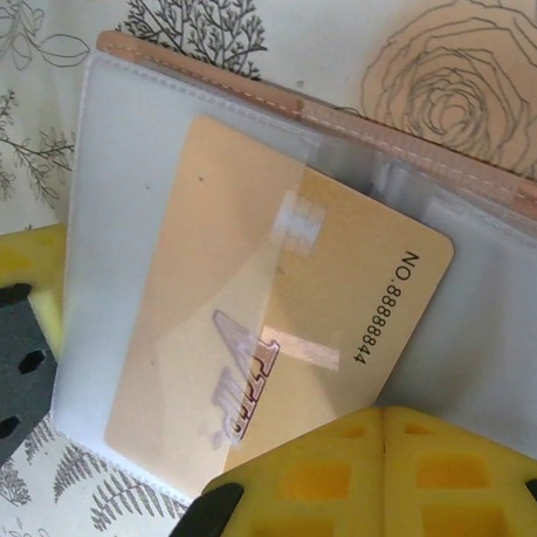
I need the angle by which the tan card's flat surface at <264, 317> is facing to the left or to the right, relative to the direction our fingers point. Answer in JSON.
{"direction": "left", "degrees": 18}
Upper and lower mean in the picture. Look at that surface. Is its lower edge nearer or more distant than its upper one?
More distant.
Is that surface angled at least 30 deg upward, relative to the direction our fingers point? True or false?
False.
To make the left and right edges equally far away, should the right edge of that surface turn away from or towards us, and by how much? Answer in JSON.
{"turn": "away", "degrees": 32}
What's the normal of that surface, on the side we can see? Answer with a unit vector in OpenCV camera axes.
[-0.51, 0.19, -0.84]
